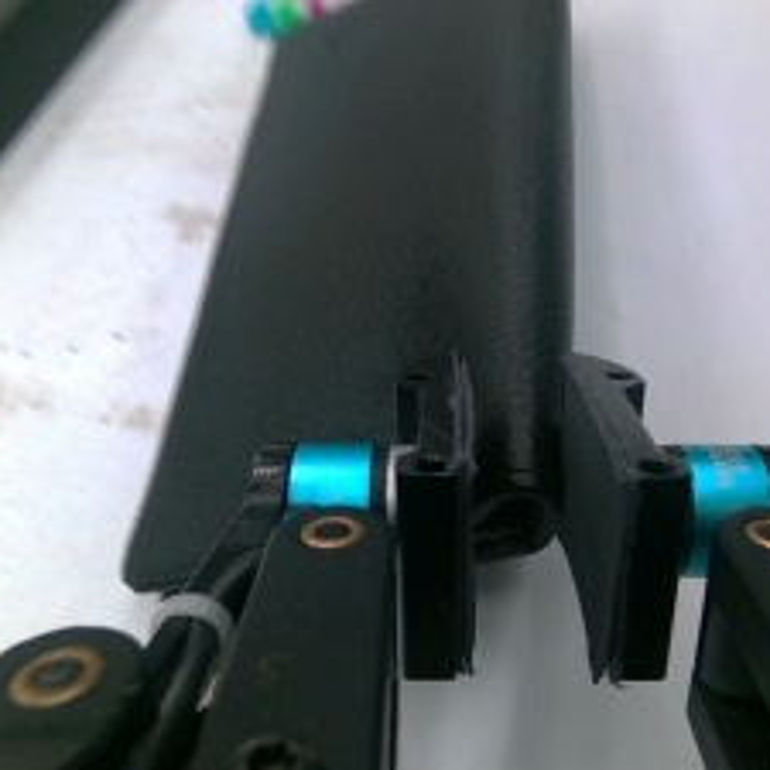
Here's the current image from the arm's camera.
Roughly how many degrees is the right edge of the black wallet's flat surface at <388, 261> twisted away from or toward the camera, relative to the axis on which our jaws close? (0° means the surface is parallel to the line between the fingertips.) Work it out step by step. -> Normal (right, down, forward): x=-0.46, y=-0.49, z=-0.74
Line between the fingertips: x=1.00, y=0.00, z=-0.09
Result: 24° toward the camera
